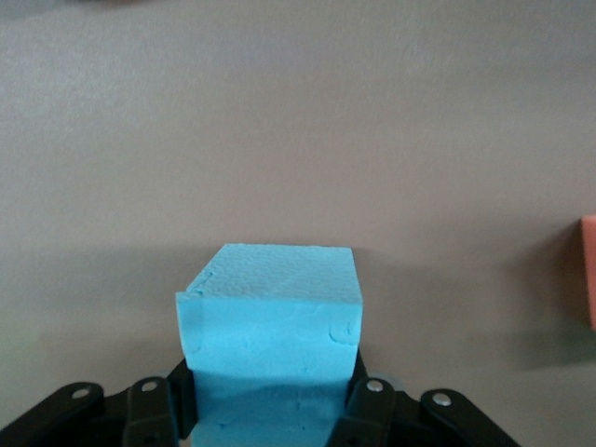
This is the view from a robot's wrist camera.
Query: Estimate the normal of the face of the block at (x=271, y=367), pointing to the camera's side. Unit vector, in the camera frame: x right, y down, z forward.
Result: x=-0.05, y=0.27, z=-0.96
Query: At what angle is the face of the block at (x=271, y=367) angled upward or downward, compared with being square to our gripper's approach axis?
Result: 11° down
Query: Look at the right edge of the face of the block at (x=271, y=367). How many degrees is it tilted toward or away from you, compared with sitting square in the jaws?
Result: 3° toward
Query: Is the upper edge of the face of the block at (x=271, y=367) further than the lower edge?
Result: No
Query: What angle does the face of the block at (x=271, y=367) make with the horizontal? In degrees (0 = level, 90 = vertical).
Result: 6°
